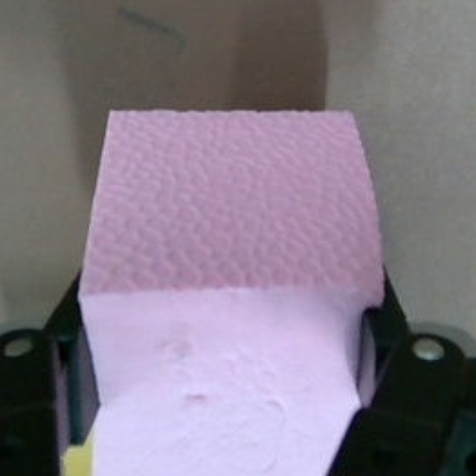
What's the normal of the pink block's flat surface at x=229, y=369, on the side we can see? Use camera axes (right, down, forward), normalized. [0.03, 0.65, -0.76]
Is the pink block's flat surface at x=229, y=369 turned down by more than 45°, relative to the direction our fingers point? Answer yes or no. No
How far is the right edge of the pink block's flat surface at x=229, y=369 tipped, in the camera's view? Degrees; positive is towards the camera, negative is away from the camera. -2
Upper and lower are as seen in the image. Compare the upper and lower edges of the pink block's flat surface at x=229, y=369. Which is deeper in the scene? Lower
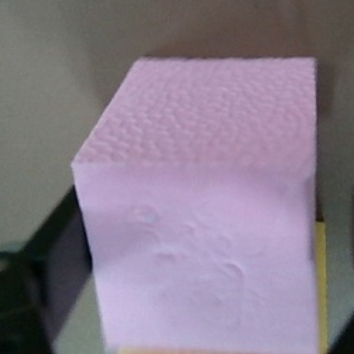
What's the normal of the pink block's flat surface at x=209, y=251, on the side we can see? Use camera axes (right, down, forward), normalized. [-0.20, 0.57, -0.79]
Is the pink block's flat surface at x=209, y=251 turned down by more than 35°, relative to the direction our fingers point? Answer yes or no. No
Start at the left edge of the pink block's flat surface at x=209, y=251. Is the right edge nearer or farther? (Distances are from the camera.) Nearer
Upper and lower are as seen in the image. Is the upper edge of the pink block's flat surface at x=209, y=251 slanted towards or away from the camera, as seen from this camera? Towards
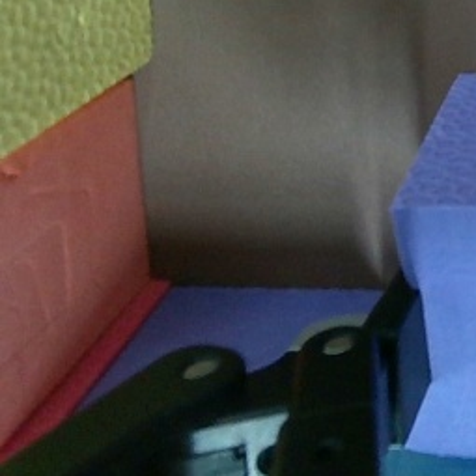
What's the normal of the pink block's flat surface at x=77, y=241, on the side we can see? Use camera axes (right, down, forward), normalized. [0.93, 0.15, -0.34]
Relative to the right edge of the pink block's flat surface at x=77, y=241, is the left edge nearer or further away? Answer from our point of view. Nearer
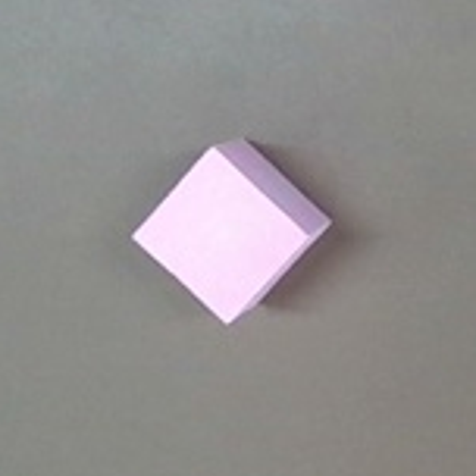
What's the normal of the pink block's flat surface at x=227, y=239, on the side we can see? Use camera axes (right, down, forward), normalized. [-0.24, 0.14, -0.96]
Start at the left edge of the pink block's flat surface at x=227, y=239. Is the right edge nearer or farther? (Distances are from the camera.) Nearer
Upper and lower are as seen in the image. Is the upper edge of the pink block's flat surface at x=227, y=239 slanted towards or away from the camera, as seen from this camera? Towards
